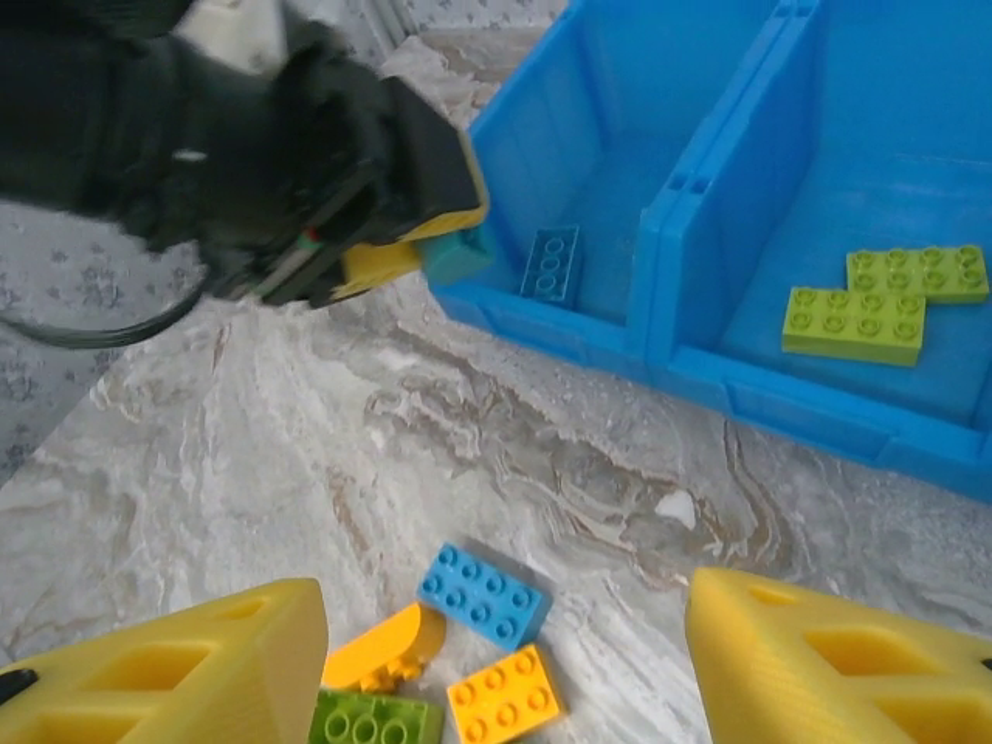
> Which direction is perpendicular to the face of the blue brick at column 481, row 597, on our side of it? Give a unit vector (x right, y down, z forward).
(-0.33, -0.55, -0.77)
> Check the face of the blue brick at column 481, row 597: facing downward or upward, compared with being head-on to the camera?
Up.
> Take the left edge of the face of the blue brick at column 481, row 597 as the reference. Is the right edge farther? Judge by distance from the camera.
No.
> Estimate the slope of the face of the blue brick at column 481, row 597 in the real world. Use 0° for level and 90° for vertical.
2 deg.
